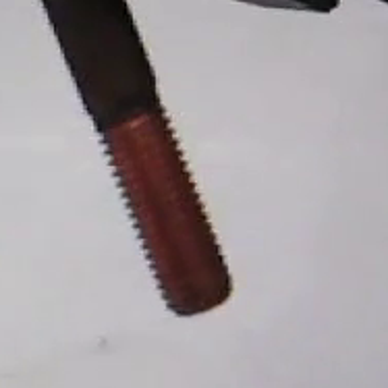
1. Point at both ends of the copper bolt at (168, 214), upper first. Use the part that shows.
(131, 117) and (204, 311)
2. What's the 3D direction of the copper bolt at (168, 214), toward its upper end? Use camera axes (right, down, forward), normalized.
x=-0.34, y=-0.92, z=-0.21
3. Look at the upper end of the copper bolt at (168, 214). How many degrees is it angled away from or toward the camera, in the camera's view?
13 degrees toward the camera
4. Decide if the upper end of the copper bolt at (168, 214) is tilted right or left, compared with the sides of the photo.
Left
